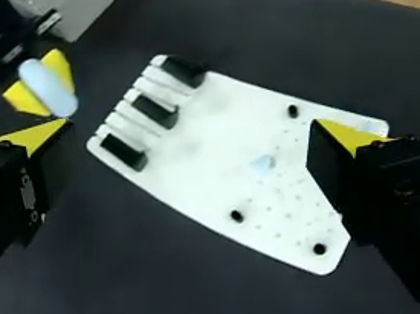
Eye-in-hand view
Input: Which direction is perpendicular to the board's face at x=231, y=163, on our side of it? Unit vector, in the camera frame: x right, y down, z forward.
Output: (-0.26, -0.37, -0.89)
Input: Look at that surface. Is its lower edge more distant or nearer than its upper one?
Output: Nearer
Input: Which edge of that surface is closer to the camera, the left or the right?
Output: The right edge
